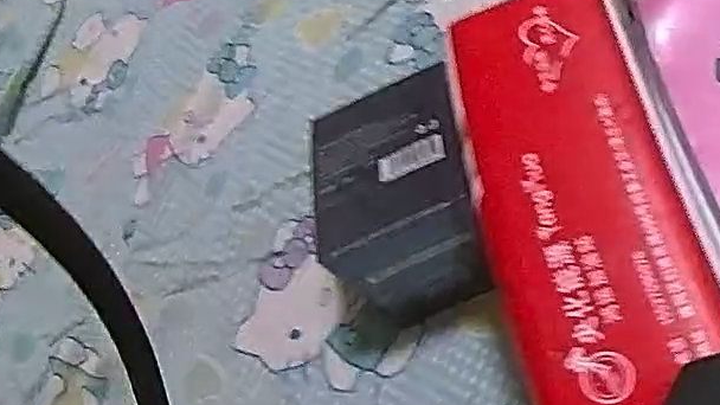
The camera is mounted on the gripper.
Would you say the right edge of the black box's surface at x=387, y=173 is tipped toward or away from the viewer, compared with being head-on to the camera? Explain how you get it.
Normal (right, down, forward): x=-0.52, y=-0.46, z=-0.72
Result: Toward the viewer

